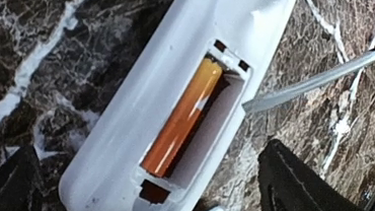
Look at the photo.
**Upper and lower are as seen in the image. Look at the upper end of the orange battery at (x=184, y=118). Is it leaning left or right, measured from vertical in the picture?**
Right.

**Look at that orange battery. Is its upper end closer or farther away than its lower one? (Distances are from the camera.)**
Farther away.

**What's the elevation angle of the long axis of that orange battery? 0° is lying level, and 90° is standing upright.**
1°.

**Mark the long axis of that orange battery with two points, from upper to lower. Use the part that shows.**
(x=215, y=61) and (x=150, y=173)

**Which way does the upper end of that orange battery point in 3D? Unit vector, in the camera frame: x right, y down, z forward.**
(0.48, -0.86, 0.18)

